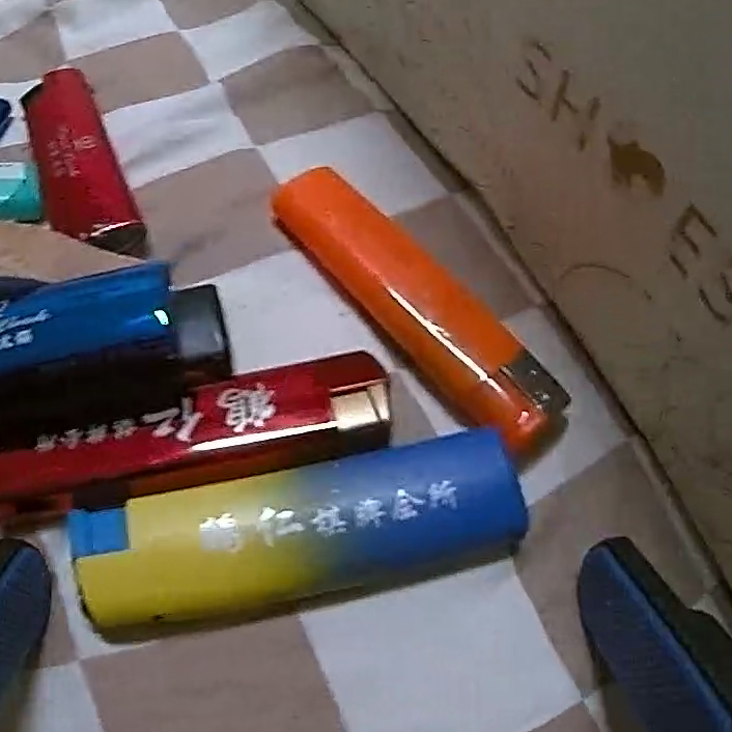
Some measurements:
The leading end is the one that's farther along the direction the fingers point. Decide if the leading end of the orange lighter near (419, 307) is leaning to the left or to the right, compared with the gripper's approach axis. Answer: left
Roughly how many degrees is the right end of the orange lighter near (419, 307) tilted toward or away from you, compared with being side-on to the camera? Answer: 23 degrees toward
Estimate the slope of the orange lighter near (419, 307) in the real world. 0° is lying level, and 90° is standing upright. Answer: 2 degrees
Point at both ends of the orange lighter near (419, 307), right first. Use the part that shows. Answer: (549, 439) and (284, 180)
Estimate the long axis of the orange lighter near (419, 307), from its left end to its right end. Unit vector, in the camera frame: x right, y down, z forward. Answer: x=0.64, y=0.68, z=-0.36
